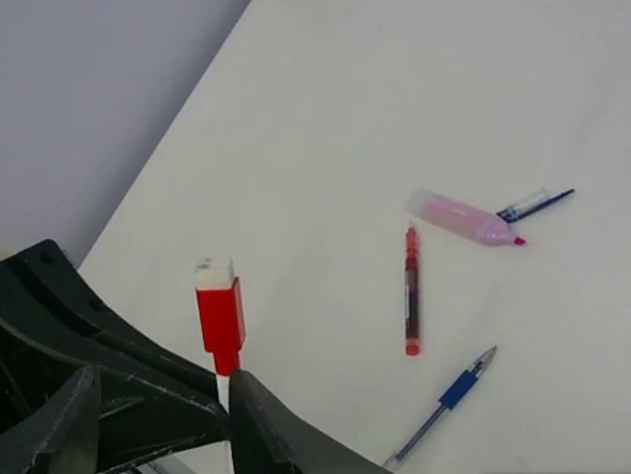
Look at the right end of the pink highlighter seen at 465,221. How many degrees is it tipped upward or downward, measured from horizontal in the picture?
22° down.
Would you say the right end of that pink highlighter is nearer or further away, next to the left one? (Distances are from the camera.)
Nearer.
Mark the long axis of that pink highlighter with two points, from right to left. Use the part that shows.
524,245 and 409,198
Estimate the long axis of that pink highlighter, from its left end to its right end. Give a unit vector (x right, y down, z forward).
(0.63, 0.36, -0.69)
